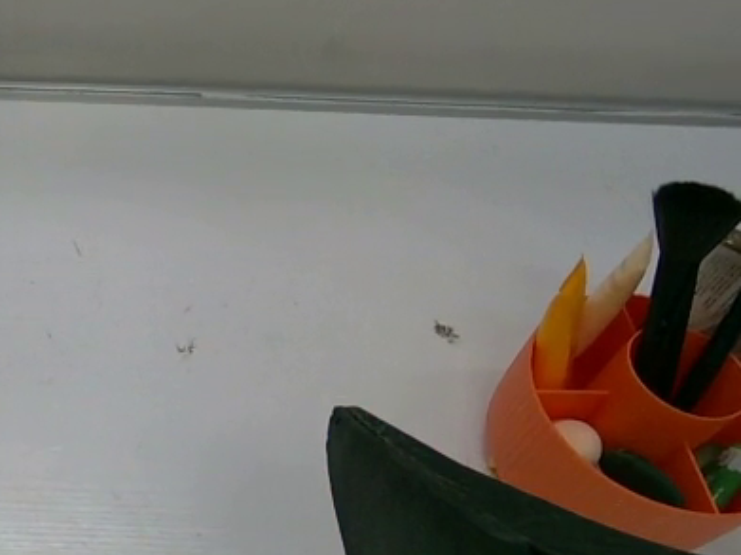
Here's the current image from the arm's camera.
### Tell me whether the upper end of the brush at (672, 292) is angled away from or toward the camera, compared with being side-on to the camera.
Toward

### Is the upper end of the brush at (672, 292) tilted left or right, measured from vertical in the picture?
Right

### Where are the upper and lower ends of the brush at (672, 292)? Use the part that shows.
(697, 183) and (649, 396)

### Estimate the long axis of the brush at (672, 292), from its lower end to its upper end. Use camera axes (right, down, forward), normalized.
[-0.01, -0.89, -0.46]

